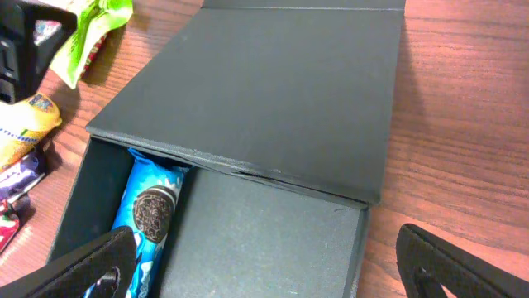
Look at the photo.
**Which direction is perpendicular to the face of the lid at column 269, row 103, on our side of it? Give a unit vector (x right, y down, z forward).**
[-0.13, -0.59, -0.80]

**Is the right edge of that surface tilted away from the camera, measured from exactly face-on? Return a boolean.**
false

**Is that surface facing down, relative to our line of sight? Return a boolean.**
false

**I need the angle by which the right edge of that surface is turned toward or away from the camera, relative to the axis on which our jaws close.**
8 degrees toward

